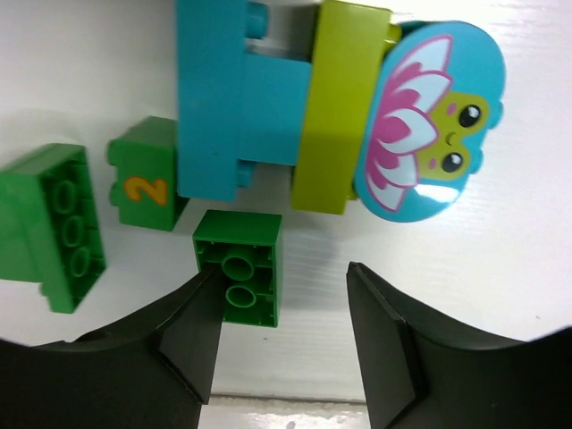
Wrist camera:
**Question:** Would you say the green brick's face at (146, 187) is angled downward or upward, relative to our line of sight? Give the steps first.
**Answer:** Normal (right, down, forward): x=-0.05, y=0.48, z=-0.88
Result: down

